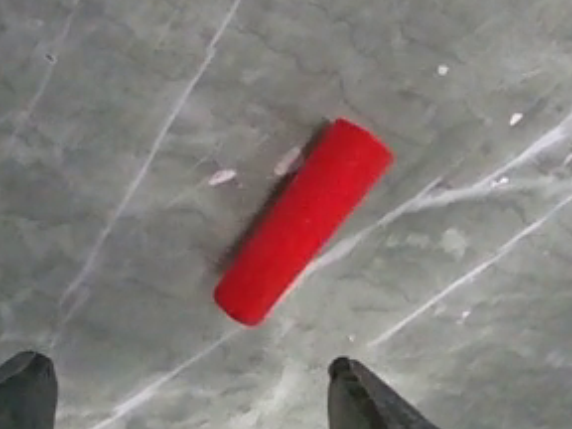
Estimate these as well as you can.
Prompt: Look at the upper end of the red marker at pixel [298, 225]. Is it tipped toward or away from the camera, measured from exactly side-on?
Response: Toward

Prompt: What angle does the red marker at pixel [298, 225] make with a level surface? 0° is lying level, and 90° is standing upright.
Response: 1°

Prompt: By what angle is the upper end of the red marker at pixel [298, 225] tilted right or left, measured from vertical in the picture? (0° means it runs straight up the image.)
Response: 38° right

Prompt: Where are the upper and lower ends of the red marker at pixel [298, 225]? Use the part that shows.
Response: [369, 133] and [229, 315]

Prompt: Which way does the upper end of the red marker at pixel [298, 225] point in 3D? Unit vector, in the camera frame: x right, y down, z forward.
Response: [0.59, -0.77, -0.24]

